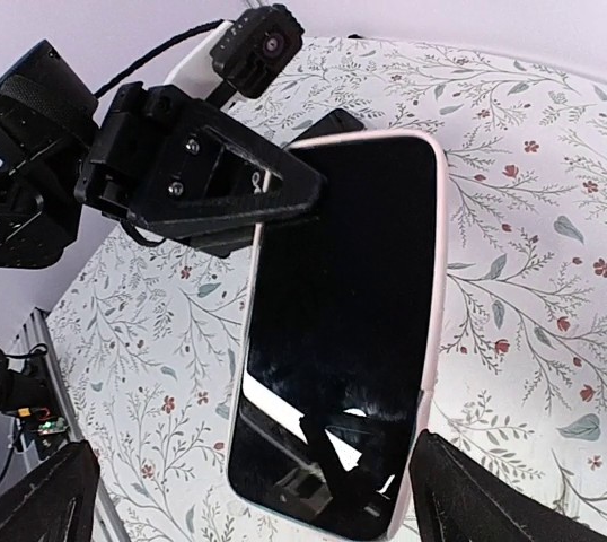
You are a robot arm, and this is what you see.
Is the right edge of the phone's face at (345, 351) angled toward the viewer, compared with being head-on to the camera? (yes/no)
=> Yes.
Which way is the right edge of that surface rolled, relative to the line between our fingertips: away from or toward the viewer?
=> Toward.
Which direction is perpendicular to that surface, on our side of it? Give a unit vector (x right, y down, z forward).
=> (-0.49, -0.20, -0.85)
